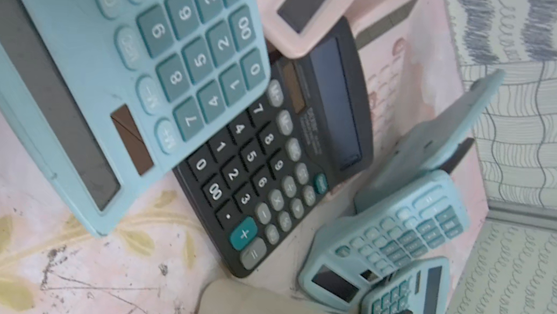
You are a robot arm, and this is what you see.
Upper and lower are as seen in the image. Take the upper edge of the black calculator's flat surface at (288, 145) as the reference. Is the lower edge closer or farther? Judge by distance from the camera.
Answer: Farther.
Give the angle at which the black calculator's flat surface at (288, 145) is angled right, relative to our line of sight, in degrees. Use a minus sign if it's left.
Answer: 48
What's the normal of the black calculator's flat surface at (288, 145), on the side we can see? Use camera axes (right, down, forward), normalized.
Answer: (0.72, 0.18, -0.67)
